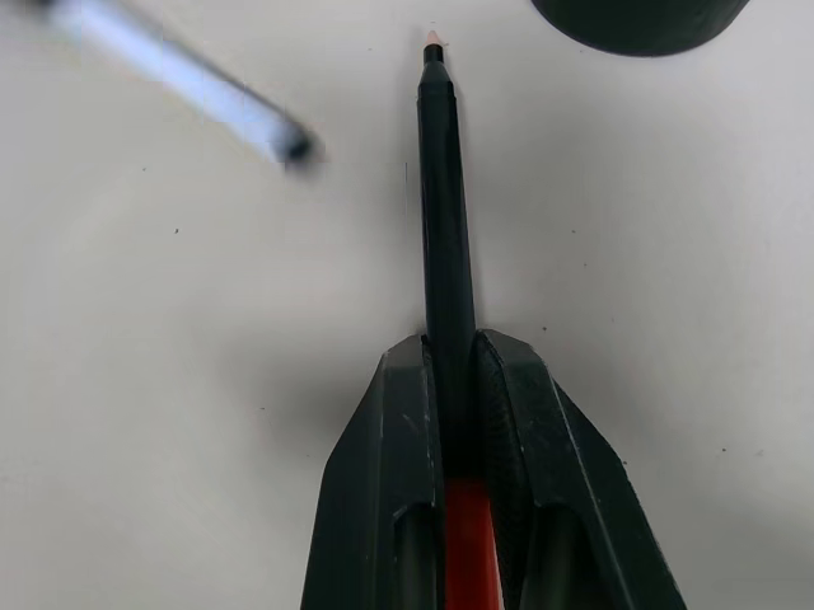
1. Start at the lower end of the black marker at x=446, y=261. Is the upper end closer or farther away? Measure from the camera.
Farther away.
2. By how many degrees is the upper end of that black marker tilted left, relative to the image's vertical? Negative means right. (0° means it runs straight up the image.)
3
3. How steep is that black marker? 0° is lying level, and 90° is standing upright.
1 degree.
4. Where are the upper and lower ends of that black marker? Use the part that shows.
x=433, y=32 and x=458, y=475
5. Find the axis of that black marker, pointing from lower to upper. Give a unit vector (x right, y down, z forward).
[-0.03, -0.96, 0.28]
